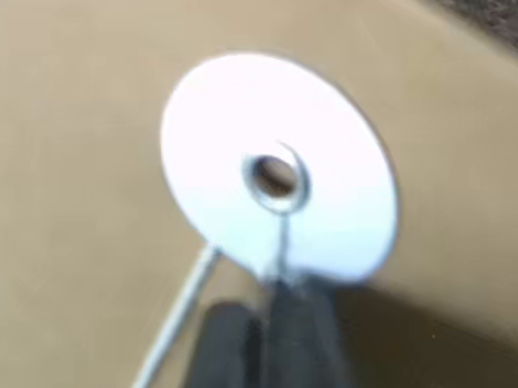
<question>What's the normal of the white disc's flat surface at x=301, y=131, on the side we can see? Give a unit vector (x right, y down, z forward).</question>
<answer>[-0.47, 0.57, -0.68]</answer>
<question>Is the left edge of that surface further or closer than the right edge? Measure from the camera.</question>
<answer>Further.</answer>
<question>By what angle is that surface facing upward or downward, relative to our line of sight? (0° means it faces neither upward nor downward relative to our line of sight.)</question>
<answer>Down by 36°.</answer>
